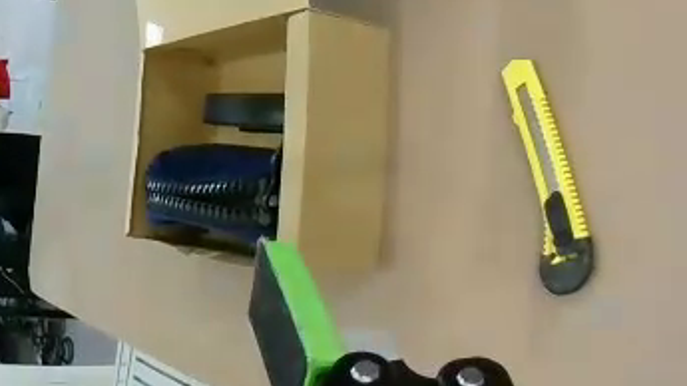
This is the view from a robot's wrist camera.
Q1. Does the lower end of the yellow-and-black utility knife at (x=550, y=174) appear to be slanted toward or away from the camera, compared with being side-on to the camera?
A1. Toward the camera

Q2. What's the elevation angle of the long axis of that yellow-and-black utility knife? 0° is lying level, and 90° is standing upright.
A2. 1 degree

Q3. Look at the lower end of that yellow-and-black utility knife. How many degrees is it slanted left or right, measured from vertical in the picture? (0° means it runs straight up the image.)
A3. 16 degrees right

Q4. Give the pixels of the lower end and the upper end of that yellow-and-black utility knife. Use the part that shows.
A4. (x=578, y=290) and (x=514, y=59)

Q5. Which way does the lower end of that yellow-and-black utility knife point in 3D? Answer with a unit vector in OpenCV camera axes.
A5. (0.20, 0.94, -0.28)

